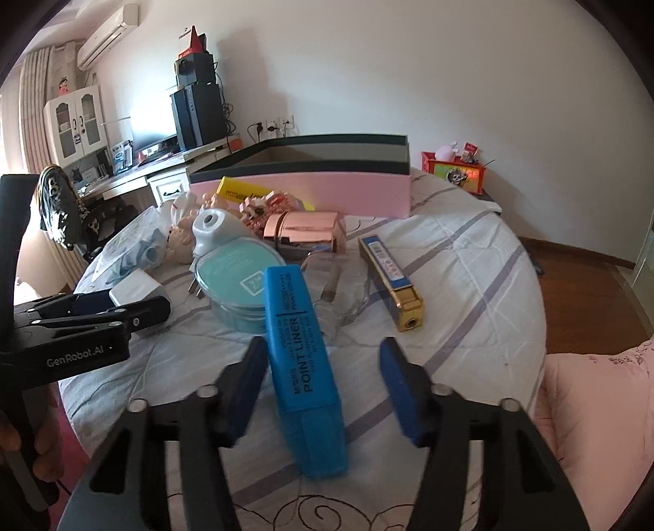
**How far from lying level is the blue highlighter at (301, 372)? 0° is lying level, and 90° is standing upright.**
14 degrees

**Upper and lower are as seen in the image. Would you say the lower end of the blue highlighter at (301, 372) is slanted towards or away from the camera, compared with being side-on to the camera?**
Towards the camera

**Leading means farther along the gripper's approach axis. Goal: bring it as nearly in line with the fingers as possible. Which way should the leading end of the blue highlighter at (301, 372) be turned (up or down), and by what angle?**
Turn it down by 38 degrees

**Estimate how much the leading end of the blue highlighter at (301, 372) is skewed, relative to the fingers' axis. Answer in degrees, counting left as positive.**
15

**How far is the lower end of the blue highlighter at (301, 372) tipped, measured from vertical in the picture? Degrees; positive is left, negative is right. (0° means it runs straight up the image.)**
-11

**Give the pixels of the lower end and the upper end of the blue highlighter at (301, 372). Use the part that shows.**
(324, 477) and (283, 265)

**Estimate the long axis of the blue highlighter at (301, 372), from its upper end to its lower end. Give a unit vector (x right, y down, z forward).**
(0.22, 0.74, -0.63)

